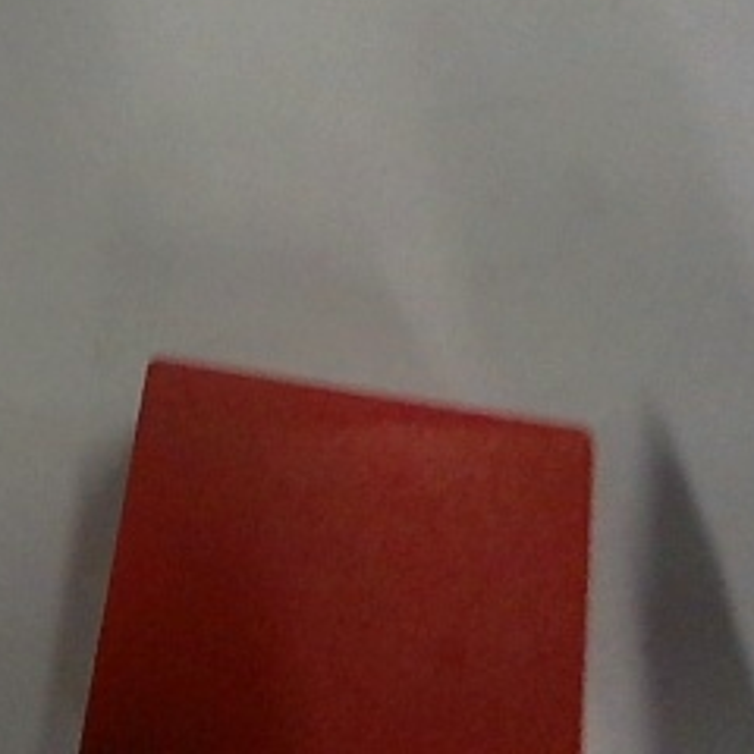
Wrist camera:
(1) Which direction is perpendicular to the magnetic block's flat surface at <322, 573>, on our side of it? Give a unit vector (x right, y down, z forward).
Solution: x=0.15, y=-0.13, z=-0.98
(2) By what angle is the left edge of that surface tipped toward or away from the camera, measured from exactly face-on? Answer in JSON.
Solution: {"direction": "toward", "degrees": 6}
